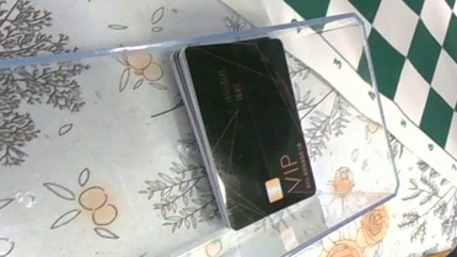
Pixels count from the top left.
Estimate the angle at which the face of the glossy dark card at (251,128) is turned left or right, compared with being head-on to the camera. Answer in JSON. {"direction": "right", "degrees": 37}
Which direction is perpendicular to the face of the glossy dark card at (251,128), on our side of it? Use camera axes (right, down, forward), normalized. x=0.58, y=-0.05, z=-0.81
